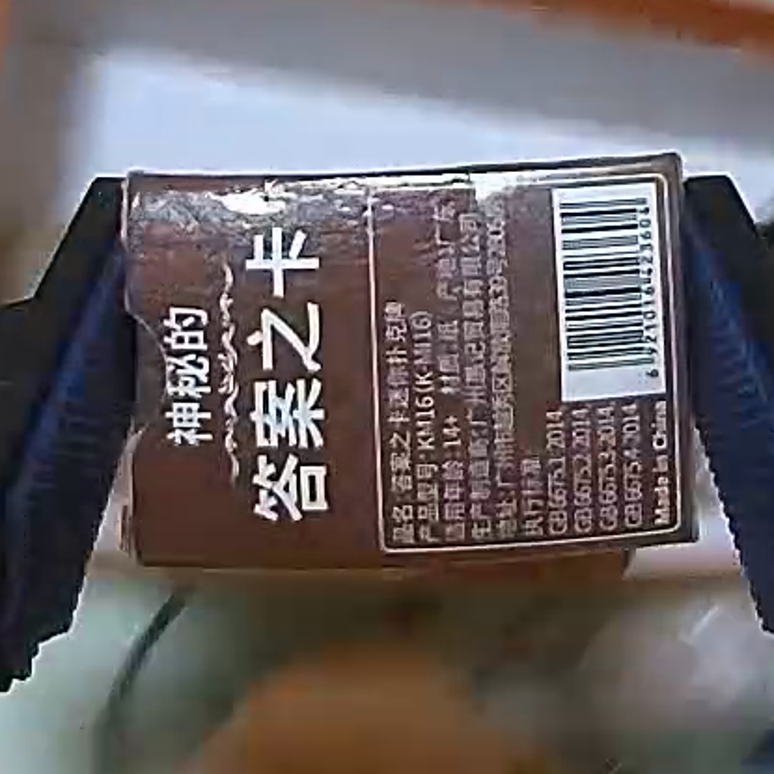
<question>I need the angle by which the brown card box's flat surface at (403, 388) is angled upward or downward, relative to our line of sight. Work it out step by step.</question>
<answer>Normal (right, down, forward): [-0.03, 0.11, -0.99]
Result: Down by 6 degrees</answer>
